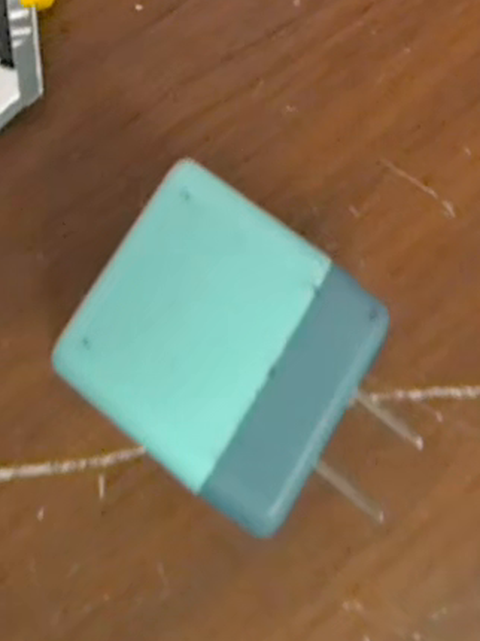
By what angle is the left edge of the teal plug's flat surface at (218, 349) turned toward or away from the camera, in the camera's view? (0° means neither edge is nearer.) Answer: Toward by 2°
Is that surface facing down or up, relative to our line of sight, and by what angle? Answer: Down by 3°
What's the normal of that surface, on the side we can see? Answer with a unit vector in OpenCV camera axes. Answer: x=0.05, y=0.03, z=-1.00
